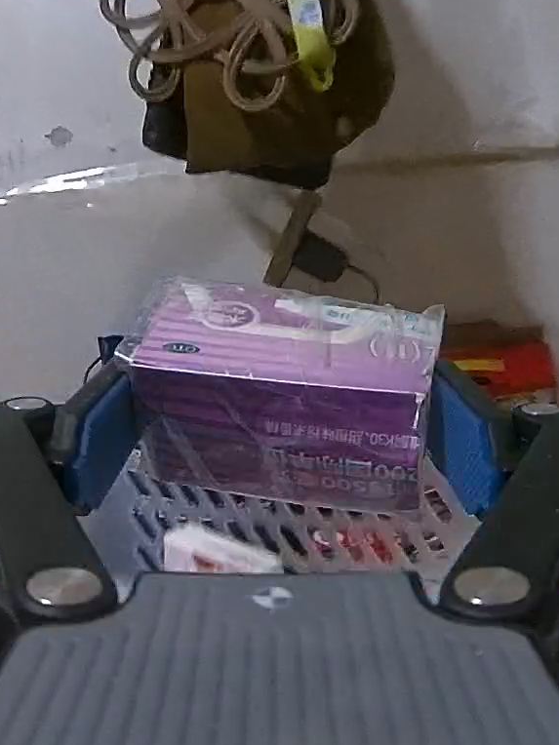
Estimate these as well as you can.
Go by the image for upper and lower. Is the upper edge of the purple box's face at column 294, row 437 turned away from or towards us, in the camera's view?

Towards

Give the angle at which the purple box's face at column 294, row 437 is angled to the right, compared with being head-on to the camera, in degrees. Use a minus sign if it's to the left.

-9

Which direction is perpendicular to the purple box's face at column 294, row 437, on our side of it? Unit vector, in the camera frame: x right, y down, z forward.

(-0.15, 0.50, -0.85)

